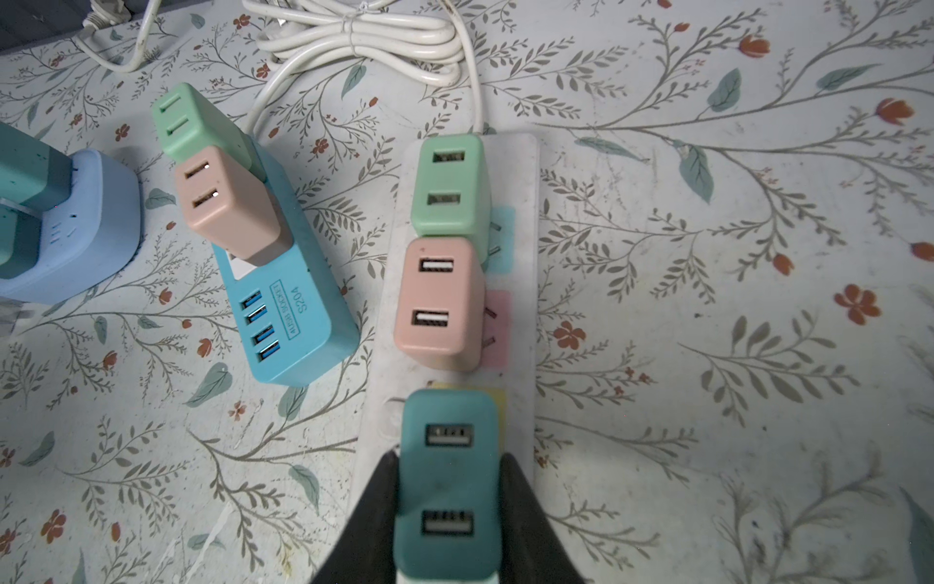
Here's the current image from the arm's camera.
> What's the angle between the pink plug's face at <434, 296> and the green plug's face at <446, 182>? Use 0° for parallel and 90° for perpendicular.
2°.
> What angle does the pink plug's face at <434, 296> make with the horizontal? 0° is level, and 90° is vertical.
6°.
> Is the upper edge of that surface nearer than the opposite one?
Nope.
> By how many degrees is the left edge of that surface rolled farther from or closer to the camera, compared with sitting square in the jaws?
6° farther from the camera.
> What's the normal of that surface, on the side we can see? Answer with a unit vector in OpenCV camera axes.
(-0.05, -0.29, -0.95)
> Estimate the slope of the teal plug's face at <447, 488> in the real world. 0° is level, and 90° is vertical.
11°.
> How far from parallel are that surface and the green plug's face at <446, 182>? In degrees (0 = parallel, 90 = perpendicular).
5°.
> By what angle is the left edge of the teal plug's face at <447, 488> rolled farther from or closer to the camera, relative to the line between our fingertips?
2° farther from the camera.
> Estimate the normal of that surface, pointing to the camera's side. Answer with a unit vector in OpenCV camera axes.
(0.02, -0.36, -0.93)
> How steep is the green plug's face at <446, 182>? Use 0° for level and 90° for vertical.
7°.
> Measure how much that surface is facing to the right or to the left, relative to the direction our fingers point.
7° to the left.
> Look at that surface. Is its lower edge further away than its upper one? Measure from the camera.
Nope.
